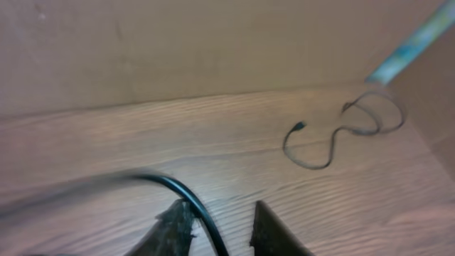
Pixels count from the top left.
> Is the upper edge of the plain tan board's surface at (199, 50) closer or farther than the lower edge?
closer
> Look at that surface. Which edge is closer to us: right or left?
the left edge
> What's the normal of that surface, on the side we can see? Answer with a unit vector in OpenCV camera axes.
x=0.26, y=0.84, z=-0.48
